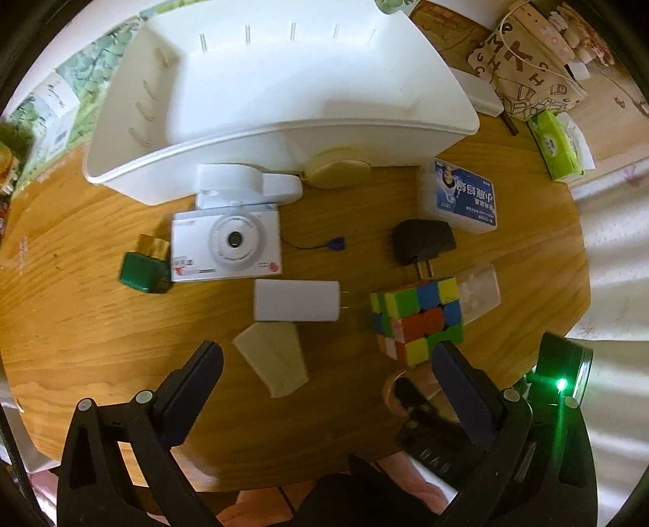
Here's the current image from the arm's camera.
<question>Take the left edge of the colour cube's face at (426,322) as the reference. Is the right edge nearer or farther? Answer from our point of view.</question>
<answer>Farther.</answer>
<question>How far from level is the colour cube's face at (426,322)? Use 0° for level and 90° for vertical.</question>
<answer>1°.</answer>
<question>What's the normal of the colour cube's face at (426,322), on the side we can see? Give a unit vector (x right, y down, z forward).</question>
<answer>[0.15, -0.12, -0.98]</answer>
